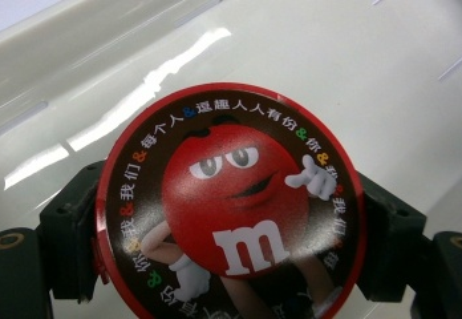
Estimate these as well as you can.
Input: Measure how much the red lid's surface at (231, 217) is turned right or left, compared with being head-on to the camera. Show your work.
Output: Normal (right, down, forward): [0.22, -0.11, -0.97]
Result: 13° right.
